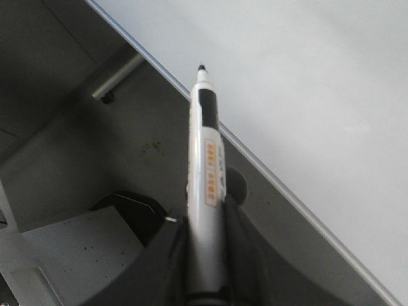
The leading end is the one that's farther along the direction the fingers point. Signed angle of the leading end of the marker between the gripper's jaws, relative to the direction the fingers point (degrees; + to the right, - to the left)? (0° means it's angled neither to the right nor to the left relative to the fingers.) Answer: 0
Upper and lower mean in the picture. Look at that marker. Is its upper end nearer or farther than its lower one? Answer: farther
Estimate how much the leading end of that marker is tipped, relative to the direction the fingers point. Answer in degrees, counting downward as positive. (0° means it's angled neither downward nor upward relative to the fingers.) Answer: -23
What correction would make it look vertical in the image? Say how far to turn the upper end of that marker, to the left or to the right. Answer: turn it to the right by 1 deg
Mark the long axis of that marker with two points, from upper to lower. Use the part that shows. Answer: 203,65 and 209,305
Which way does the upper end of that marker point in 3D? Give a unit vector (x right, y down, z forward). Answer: x=-0.01, y=-0.70, z=0.71
